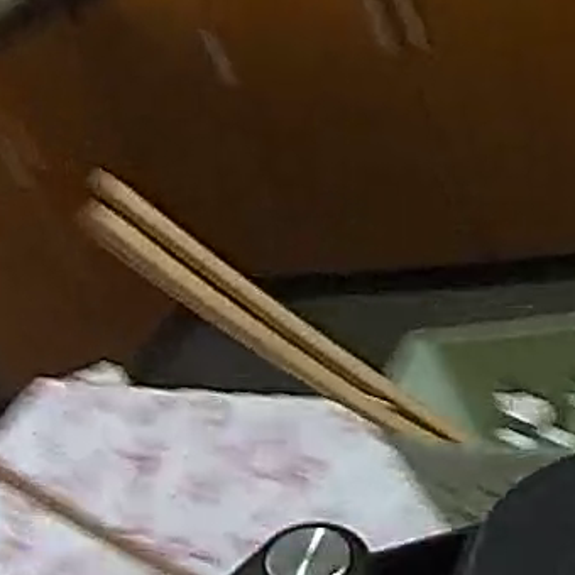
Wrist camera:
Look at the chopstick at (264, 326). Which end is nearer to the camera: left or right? left
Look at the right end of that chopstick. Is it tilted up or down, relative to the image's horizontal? down
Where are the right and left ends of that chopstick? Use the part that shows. (459, 445) and (80, 192)
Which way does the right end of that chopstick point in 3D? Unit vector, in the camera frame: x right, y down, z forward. (0.79, 0.51, 0.32)
